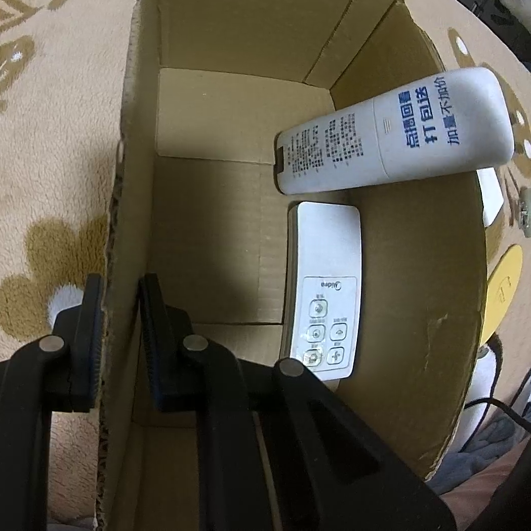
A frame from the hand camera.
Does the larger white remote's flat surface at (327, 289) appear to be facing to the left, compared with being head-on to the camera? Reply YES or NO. NO
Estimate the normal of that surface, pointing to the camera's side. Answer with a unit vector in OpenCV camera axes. (0.30, -0.07, -0.95)
